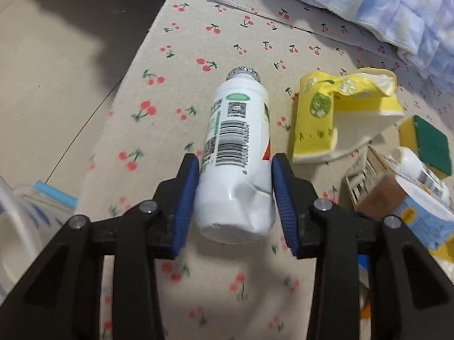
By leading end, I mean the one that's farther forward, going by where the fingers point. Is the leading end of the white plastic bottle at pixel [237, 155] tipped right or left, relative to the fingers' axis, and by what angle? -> Right by 6°.
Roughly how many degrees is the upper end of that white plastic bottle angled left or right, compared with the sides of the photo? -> Right by 6°.
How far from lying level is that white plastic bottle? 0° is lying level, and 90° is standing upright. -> 12°.
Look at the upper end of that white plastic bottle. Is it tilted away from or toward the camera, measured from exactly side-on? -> Away.
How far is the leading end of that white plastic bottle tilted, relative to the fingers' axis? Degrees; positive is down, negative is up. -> -29
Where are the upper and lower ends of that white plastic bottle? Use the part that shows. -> [246, 67] and [227, 243]
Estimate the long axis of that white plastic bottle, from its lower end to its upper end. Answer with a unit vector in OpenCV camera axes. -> (0.11, -0.87, 0.48)
